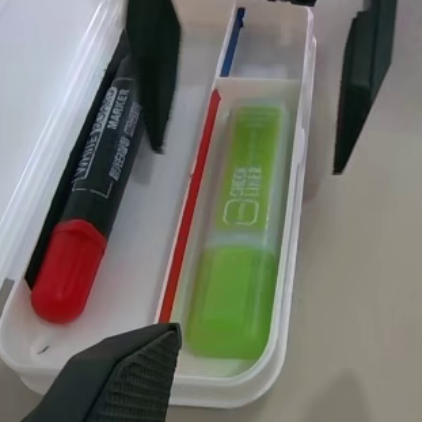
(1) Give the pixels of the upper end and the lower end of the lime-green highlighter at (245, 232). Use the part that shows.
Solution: (265, 99) and (226, 359)
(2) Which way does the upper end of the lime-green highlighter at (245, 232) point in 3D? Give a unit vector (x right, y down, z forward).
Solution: [0.16, -0.78, 0.61]
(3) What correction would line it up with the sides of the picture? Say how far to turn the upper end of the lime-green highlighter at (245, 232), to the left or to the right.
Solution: turn it left by 8 degrees
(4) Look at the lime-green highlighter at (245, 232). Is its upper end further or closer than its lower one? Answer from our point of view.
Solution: further
